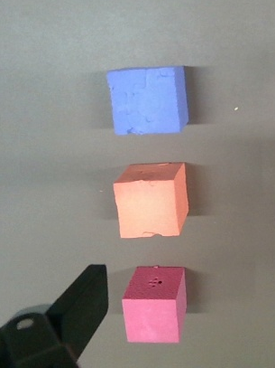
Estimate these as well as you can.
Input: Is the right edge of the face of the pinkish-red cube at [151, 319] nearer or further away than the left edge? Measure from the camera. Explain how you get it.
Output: Normal (right, down, forward): (-0.28, 0.34, -0.90)
Result: Nearer.
